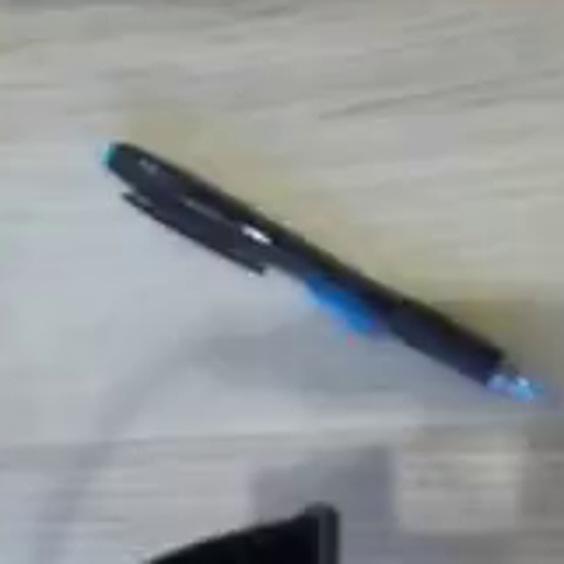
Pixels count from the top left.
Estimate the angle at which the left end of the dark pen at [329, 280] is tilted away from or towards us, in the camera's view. away from us by 10 degrees
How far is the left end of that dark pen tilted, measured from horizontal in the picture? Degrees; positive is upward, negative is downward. 28
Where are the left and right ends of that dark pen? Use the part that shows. [103, 162] and [549, 396]
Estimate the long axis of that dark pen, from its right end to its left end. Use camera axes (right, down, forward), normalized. [-0.87, -0.45, 0.20]
